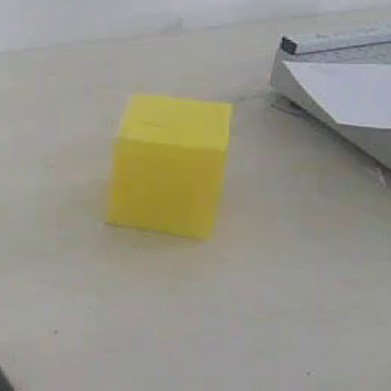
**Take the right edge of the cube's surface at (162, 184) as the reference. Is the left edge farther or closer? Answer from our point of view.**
farther

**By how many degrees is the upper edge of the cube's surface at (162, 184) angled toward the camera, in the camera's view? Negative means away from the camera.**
26

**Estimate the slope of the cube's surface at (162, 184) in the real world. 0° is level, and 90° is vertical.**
87°

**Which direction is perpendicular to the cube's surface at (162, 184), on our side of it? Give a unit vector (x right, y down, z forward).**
x=-0.15, y=0.44, z=-0.89

